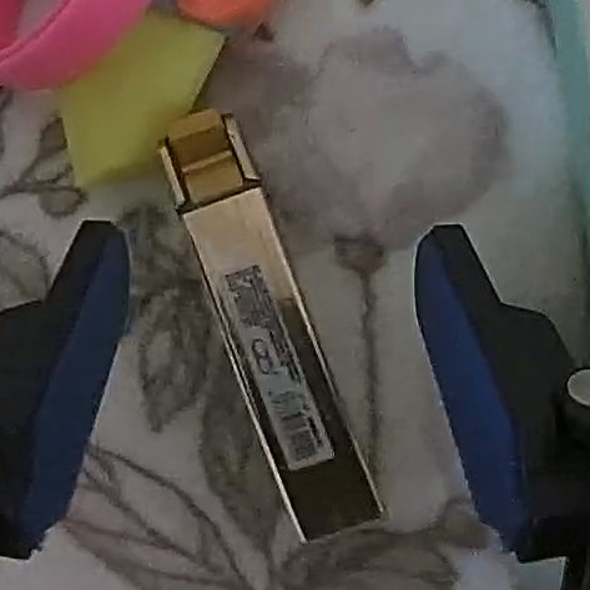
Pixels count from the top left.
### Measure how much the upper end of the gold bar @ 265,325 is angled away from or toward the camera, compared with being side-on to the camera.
away from the camera by 4 degrees

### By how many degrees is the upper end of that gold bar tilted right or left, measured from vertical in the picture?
left by 20 degrees

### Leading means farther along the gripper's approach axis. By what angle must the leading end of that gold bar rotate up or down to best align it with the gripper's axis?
turn it down by 50 degrees

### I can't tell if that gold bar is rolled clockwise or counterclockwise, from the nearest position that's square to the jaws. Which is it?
counterclockwise

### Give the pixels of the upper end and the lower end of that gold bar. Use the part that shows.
193,114 and 342,532

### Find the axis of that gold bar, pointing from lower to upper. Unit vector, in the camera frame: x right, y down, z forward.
x=-0.34, y=-0.94, z=0.08

